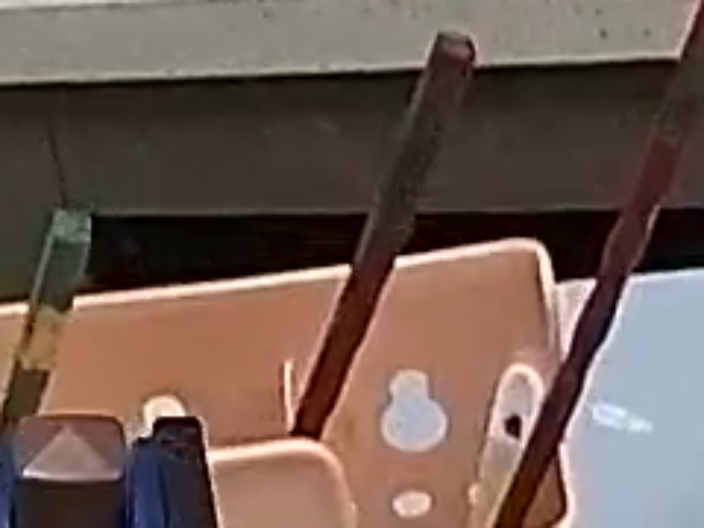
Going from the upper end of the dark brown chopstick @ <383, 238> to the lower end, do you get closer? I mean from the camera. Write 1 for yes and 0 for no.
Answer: 0
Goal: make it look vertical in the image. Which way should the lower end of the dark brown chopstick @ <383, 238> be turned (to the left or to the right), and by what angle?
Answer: Turn it 21° to the right
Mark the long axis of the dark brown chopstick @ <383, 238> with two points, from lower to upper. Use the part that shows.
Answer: <302, 439> and <460, 36>
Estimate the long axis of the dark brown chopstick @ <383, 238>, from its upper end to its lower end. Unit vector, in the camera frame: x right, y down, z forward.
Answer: x=-0.31, y=0.80, z=0.51
